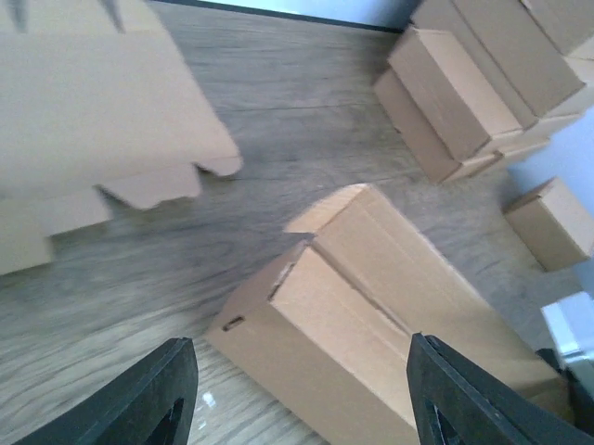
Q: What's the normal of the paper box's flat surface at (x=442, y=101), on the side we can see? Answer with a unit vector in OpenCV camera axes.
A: (-0.76, 0.25, -0.60)
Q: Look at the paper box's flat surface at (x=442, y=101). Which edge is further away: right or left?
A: The left edge.
